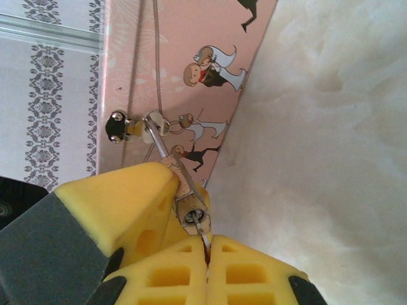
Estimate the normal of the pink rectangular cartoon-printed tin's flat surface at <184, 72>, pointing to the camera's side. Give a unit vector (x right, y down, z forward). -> x=0.32, y=0.62, z=-0.72
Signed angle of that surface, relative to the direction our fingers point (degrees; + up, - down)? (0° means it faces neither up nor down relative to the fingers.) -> -15
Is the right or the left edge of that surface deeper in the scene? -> right
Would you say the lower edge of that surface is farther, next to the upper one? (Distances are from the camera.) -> yes
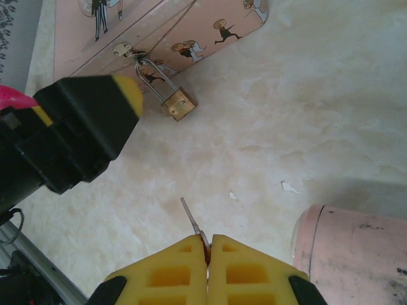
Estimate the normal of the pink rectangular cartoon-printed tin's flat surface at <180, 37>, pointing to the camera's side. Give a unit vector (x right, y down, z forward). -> x=0.14, y=0.97, z=-0.22
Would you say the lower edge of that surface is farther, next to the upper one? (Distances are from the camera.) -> yes
